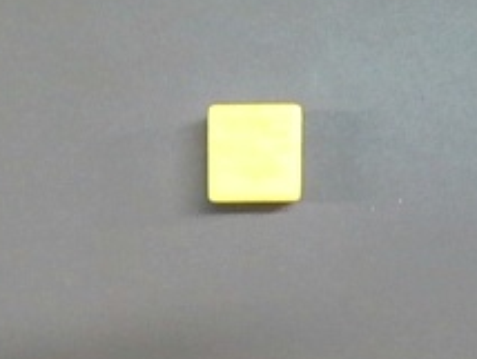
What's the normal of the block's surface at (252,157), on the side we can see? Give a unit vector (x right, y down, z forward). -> [-0.05, -0.05, -1.00]
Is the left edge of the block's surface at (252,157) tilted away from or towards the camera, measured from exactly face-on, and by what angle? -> 2 degrees away
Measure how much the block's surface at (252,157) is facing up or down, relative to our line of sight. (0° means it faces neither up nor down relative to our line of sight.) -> 4 degrees up
